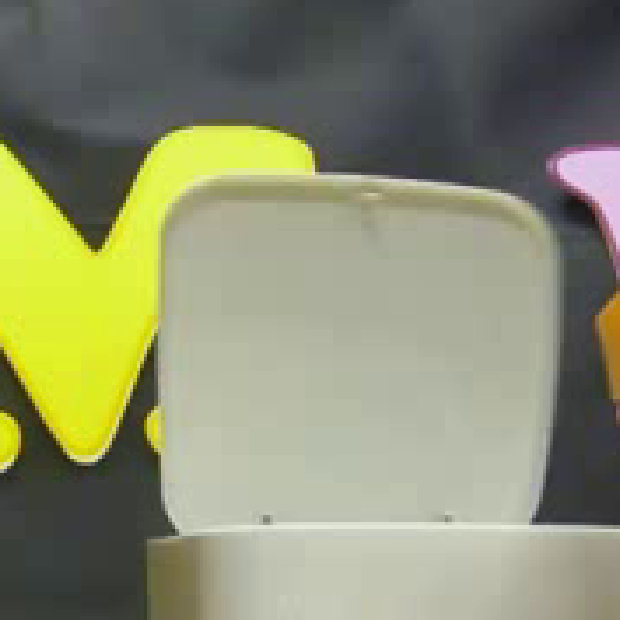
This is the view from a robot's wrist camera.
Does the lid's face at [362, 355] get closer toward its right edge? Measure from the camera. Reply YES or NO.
NO
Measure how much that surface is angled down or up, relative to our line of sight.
up by 9 deg
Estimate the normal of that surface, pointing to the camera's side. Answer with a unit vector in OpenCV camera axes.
(0.28, -0.20, -0.94)
